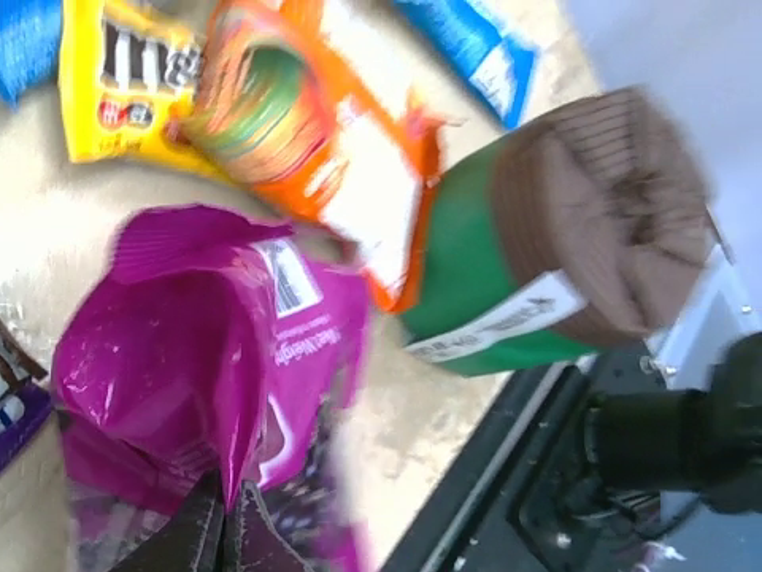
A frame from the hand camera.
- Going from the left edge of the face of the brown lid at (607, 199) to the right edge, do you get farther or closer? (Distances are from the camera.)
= Farther
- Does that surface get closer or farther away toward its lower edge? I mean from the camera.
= Closer
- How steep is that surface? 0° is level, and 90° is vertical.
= 8°
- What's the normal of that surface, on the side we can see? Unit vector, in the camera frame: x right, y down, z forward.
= x=0.57, y=-0.21, z=-0.80
